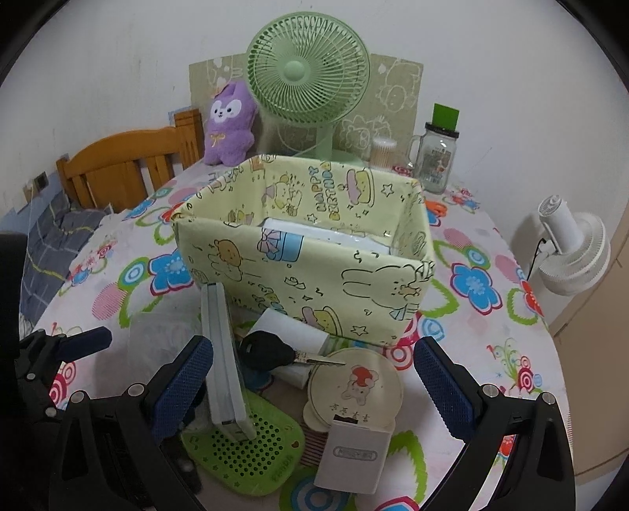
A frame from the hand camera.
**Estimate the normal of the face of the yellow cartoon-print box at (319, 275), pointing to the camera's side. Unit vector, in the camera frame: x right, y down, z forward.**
(-0.26, 0.62, -0.74)

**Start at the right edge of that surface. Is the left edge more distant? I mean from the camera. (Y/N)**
Y

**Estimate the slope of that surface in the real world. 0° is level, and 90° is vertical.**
89 degrees

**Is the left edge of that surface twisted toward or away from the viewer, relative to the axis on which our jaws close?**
Away

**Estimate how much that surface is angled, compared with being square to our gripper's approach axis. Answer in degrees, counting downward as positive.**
28

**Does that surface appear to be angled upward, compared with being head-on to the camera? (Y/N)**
N

